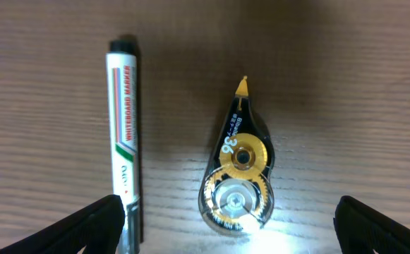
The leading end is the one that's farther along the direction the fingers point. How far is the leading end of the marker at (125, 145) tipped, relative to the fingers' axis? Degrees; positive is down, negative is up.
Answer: -72
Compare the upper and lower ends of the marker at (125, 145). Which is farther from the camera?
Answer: The lower end.
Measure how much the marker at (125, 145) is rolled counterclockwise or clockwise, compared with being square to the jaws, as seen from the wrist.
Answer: Counterclockwise by 1°.
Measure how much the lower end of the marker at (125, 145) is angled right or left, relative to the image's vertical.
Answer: Right by 4°.
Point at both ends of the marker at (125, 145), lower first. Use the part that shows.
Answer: (133, 253) and (118, 40)
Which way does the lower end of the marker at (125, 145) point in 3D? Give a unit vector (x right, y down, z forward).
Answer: x=0.01, y=0.99, z=0.14
